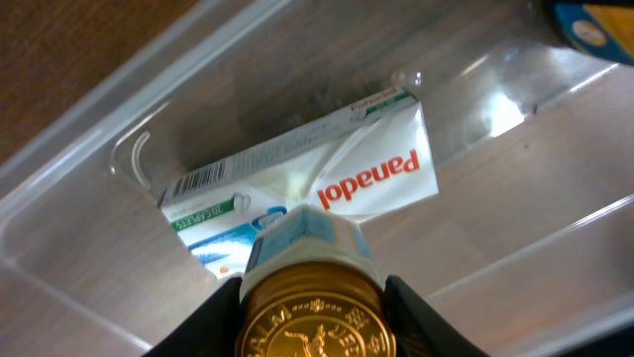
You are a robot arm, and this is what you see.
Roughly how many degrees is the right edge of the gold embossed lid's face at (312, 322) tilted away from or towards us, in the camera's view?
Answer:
1 degree away.
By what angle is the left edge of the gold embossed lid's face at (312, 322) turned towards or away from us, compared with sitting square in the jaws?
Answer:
1 degree towards.
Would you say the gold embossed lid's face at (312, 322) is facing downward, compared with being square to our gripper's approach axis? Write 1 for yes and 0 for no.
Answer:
0
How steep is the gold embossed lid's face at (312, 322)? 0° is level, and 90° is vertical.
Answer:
30 degrees.
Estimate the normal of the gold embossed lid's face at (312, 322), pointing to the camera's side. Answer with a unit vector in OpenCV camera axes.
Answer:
(0.02, 0.00, -1.00)
